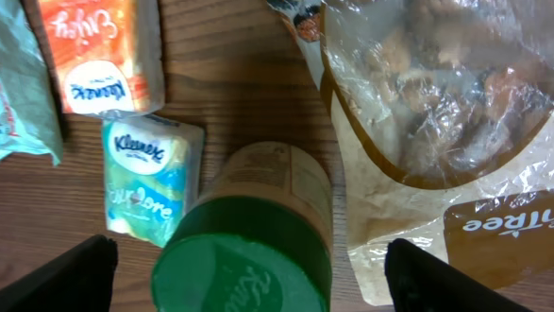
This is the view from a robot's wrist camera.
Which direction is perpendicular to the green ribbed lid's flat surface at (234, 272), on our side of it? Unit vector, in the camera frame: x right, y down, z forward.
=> [-0.13, 0.31, -0.94]
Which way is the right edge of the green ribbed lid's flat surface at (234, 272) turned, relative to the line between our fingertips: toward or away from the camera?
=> toward the camera
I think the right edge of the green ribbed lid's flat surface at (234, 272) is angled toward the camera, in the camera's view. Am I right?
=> yes
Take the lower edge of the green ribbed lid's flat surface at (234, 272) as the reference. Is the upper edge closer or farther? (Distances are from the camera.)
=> closer
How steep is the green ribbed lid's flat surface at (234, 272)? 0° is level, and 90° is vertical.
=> 6 deg
